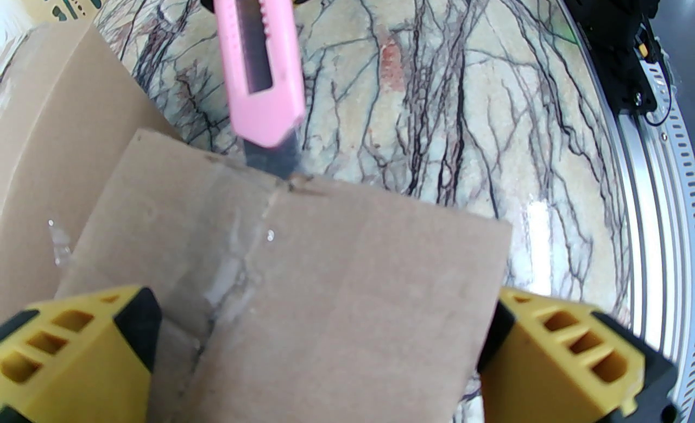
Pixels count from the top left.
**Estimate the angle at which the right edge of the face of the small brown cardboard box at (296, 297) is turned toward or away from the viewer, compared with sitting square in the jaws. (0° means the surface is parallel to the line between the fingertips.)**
toward the viewer by 18 degrees

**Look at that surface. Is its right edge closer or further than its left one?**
closer

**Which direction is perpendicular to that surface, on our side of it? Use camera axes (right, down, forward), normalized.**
x=-0.18, y=-0.32, z=-0.93

